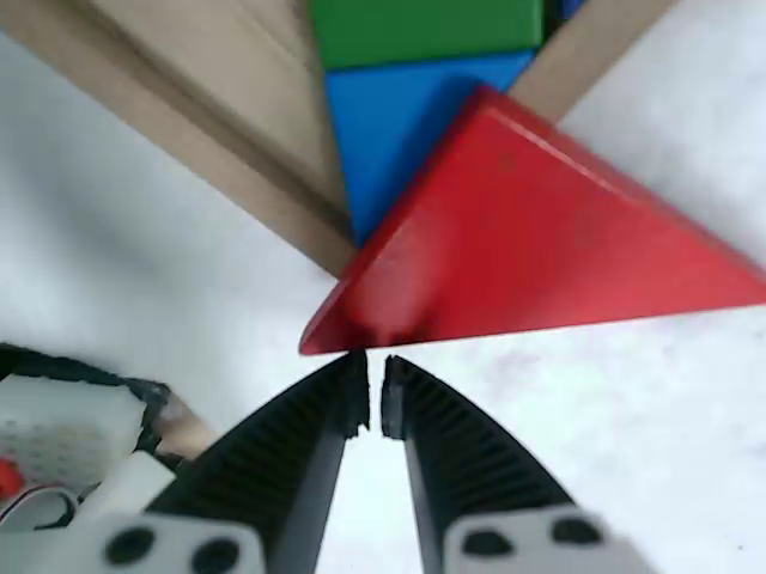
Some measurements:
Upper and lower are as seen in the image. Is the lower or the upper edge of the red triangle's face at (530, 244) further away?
lower
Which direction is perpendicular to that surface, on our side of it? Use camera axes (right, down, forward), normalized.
(-0.11, 0.66, -0.74)
